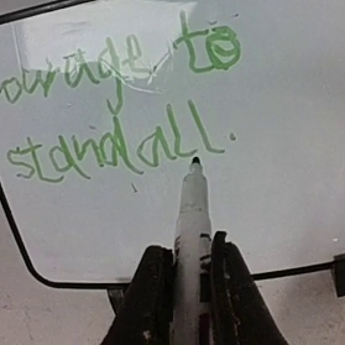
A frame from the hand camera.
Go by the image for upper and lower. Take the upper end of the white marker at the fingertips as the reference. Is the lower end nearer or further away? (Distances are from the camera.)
Nearer

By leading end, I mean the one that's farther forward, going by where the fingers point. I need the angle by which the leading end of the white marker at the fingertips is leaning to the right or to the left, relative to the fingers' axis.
2 degrees to the right

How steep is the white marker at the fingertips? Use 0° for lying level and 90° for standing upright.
32 degrees

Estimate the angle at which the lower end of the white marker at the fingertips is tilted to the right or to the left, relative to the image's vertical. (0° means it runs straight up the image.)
2 degrees to the left

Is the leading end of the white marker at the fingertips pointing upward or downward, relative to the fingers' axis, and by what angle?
16 degrees downward

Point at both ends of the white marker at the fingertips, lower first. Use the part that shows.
[189, 344] and [196, 157]

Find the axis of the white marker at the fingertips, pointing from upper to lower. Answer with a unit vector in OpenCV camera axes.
(-0.06, 0.44, -0.89)

